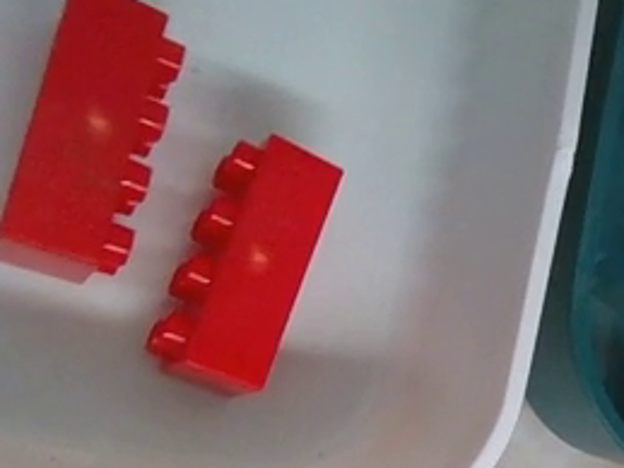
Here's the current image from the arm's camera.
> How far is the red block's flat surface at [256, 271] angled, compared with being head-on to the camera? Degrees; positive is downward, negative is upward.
-9
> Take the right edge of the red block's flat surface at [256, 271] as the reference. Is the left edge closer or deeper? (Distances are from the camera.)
Closer.
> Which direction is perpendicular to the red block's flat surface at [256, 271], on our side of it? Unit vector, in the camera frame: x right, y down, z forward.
x=0.29, y=-0.19, z=-0.94
